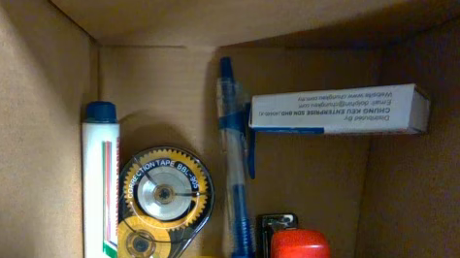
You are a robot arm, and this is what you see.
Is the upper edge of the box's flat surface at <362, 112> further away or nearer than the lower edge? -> further away
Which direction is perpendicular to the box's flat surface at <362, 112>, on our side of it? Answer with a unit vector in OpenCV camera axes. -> x=-0.40, y=-0.13, z=-0.91
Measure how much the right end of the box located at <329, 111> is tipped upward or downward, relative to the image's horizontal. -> 1° up
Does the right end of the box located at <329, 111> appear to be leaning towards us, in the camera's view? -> yes
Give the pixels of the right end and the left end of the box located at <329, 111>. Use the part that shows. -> <429, 109> and <250, 113>
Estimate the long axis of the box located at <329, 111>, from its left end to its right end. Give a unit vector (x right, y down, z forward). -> x=0.90, y=0.02, z=-0.43
